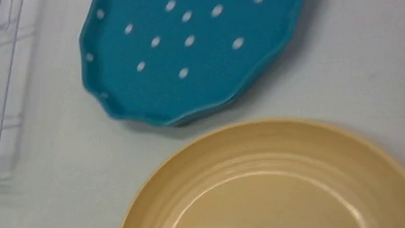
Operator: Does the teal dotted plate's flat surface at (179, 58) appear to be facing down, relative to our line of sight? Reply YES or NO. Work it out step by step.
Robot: Normal (right, down, forward): (-0.35, -0.42, -0.84)
Result: NO
